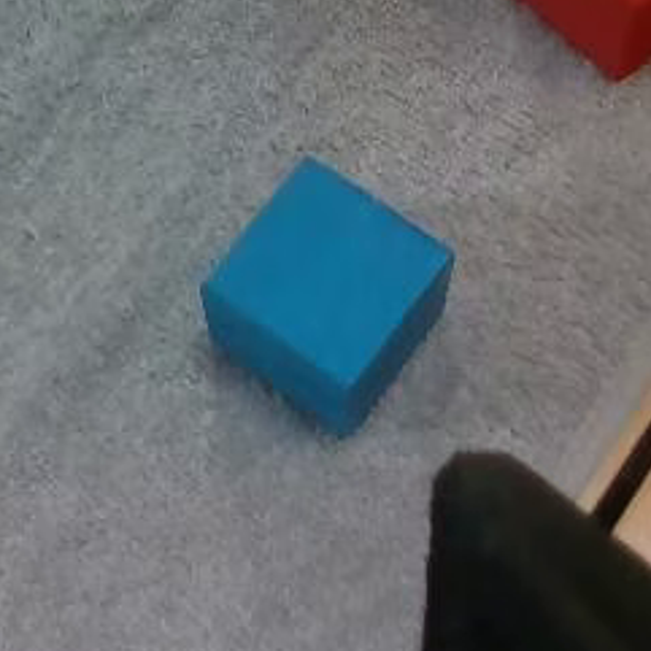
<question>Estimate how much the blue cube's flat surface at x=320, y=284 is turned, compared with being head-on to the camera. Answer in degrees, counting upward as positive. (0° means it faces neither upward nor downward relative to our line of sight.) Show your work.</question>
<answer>Normal (right, down, forward): [-0.03, -0.32, -0.95]
Result: 20</answer>
